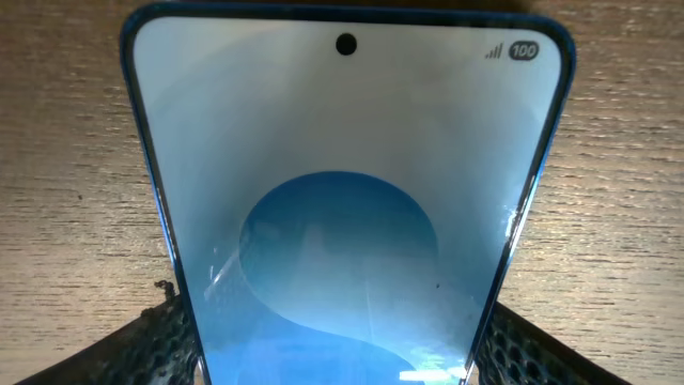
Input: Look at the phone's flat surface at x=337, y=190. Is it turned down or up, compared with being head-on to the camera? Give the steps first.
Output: Normal (right, down, forward): x=-0.02, y=0.44, z=-0.90
Result: Down
